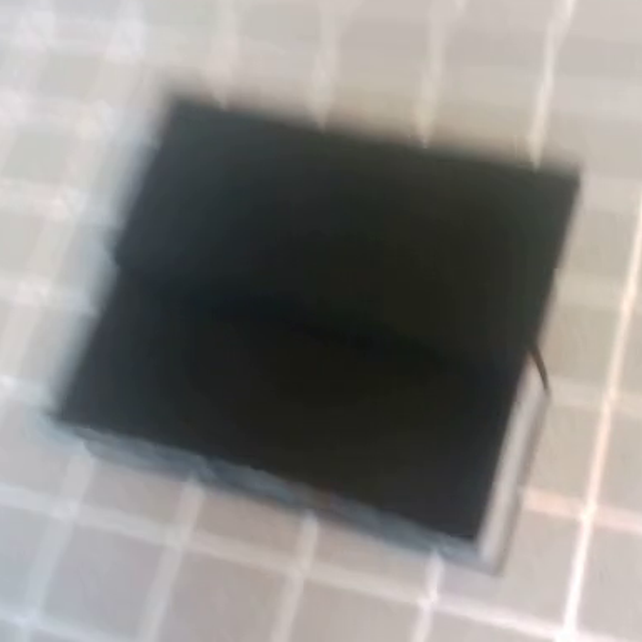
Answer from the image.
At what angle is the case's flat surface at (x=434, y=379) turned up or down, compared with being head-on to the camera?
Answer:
Up by 12°
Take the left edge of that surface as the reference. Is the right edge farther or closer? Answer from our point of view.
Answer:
Closer
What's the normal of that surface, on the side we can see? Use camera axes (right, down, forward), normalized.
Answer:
(-0.36, -0.26, -0.90)
